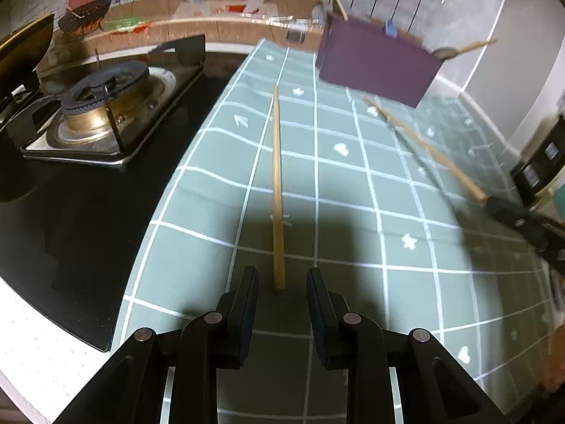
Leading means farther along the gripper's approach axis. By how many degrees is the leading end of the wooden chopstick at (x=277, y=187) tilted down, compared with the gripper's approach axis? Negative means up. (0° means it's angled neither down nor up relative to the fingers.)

-41

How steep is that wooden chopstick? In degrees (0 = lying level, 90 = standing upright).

0°.

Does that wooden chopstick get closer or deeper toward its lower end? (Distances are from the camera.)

Closer.

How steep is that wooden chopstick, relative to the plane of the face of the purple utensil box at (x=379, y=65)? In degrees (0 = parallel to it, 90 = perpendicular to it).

87°.

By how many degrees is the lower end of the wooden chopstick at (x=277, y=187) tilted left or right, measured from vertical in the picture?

Right by 1°.

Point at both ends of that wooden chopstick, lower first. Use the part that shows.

(x=279, y=289) and (x=275, y=86)

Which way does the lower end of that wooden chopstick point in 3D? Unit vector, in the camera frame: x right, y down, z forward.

(0.03, 0.83, -0.56)

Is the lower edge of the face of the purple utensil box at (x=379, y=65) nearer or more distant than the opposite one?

More distant.

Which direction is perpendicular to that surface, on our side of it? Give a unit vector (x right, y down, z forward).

(0.00, 0.85, -0.52)

